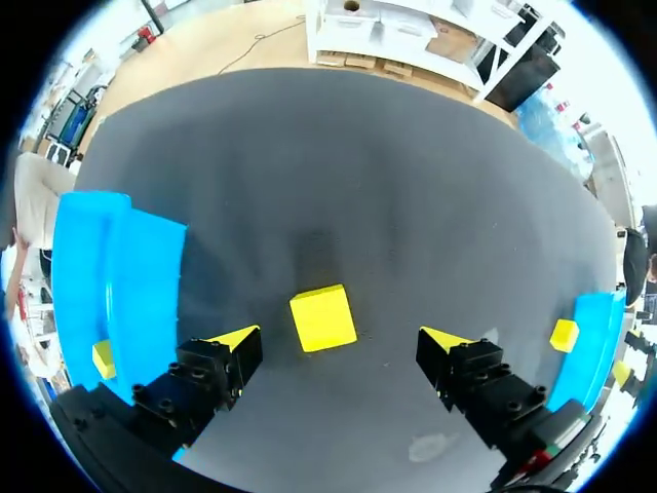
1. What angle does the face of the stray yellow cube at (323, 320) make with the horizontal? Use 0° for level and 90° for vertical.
1°
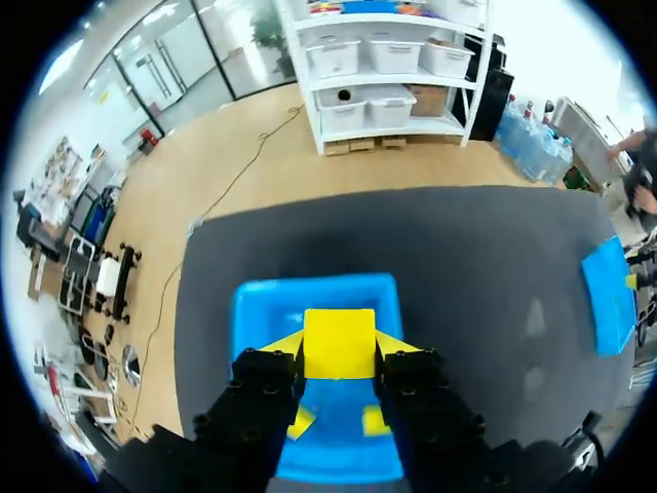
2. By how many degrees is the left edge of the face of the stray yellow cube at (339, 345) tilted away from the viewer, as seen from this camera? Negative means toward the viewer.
0
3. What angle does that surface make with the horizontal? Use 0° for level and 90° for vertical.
6°
